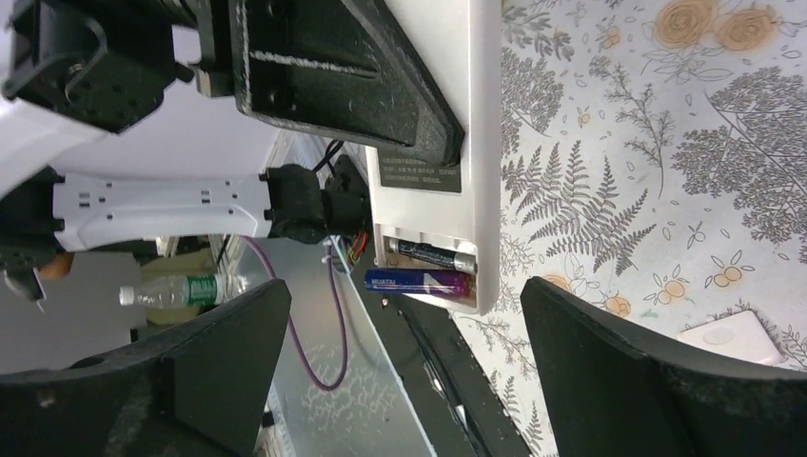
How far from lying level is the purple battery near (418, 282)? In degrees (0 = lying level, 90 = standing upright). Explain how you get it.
Ends: right (472, 285); left (364, 279)
Axis, left to right (right, down, forward): x=0.96, y=0.01, z=-0.29
Up: x=-0.74, y=-0.04, z=-0.67
Result: 31 degrees.

